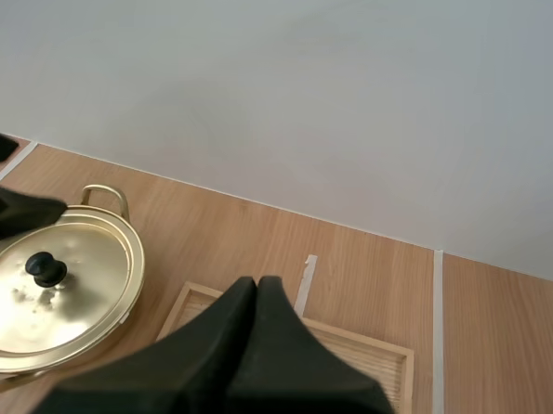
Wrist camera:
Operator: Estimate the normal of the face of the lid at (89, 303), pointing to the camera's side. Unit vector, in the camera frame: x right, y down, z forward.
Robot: x=0.11, y=-0.61, z=-0.78
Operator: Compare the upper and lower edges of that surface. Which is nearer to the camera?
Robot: lower
